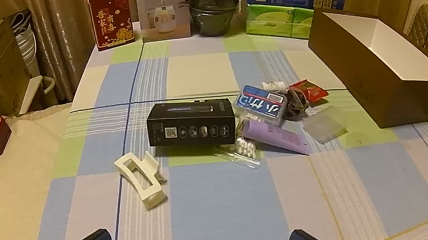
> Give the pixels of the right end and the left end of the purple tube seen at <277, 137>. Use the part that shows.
<311, 148> and <243, 126>
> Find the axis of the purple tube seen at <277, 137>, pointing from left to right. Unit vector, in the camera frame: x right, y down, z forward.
[0.93, 0.27, 0.25]
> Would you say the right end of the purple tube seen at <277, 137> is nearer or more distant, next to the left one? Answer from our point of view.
more distant
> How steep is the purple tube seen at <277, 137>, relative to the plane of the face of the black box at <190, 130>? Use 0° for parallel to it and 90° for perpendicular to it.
7°
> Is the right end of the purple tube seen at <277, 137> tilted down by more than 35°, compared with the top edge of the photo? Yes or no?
no
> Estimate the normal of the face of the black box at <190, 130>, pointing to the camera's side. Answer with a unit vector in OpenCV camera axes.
[0.04, 0.29, -0.95]
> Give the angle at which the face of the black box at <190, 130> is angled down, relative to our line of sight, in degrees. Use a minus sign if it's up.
19
